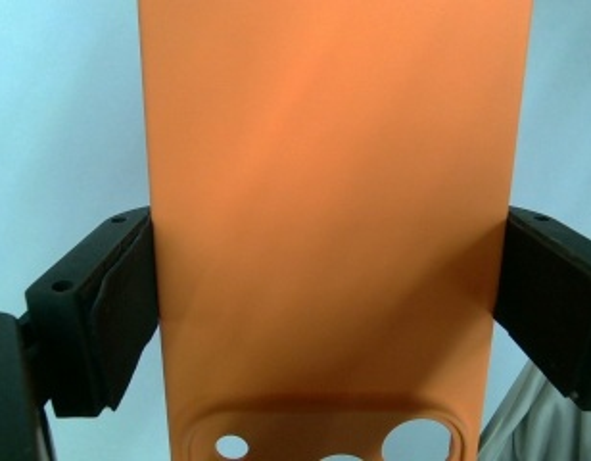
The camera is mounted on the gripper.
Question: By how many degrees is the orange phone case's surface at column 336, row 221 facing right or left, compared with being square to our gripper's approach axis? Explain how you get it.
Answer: Normal (right, down, forward): (0.02, 0.22, -0.97)
Fingers: (0.01, -0.30, 0.95)
Result: Right by 2 degrees.

